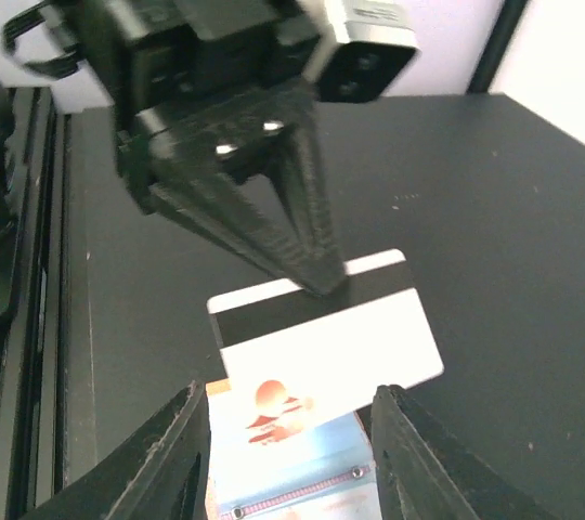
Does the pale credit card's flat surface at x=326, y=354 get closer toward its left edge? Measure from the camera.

Yes

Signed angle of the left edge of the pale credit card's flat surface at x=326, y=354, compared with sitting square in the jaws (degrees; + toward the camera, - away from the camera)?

21

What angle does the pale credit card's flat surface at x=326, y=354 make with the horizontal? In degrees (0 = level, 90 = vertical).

32°

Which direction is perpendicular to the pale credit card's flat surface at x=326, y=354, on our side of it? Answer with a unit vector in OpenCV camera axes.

[0.36, -0.27, -0.89]

